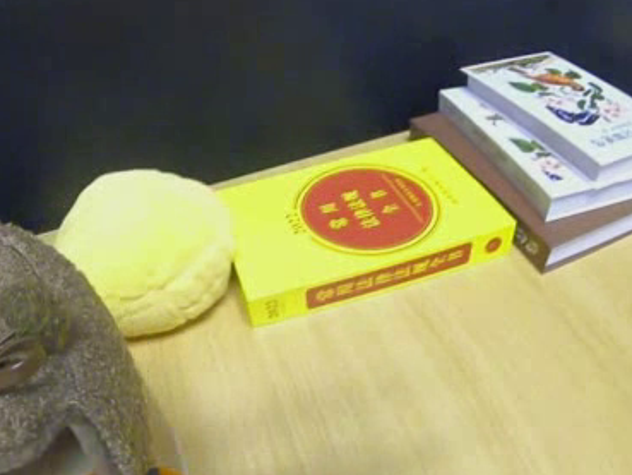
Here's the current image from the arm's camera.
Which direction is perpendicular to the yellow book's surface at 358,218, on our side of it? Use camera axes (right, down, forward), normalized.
x=-0.05, y=-0.73, z=-0.68
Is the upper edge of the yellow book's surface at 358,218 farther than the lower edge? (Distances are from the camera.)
Yes.
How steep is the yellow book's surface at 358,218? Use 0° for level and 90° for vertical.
2°.
